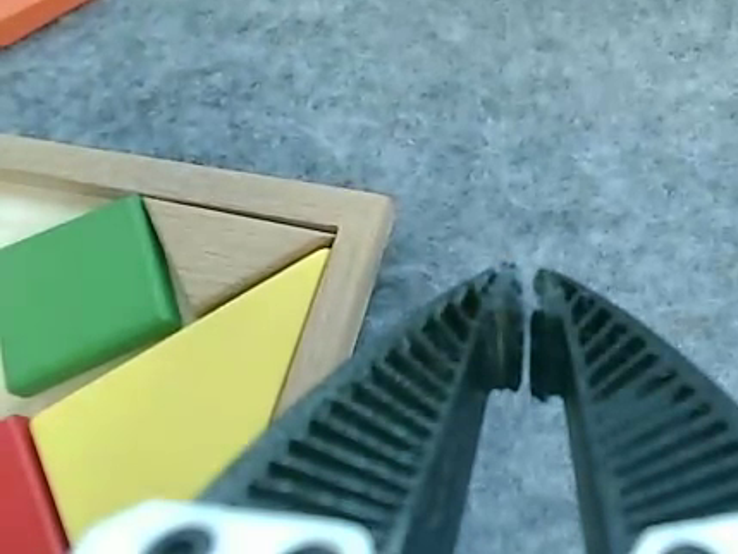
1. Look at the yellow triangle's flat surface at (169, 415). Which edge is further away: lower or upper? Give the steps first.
Normal (right, down, forward): x=-0.22, y=-0.33, z=-0.92
Result: upper
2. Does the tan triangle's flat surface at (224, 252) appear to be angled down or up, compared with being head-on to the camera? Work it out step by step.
Normal (right, down, forward): x=-0.25, y=-0.35, z=-0.90
Result: up
